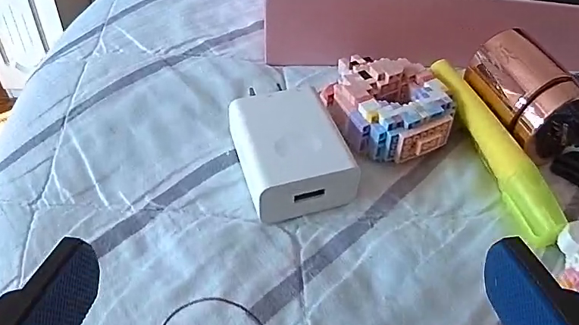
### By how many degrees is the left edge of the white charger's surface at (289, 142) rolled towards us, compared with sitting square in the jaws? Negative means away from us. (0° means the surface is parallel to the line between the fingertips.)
0

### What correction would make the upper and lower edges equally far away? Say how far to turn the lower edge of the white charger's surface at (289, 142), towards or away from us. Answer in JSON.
{"turn": "away", "degrees": 43}

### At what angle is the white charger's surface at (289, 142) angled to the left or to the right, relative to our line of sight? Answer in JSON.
{"direction": "right", "degrees": 1}

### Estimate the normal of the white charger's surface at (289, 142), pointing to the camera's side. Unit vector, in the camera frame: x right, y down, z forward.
[0.02, -0.65, -0.76]

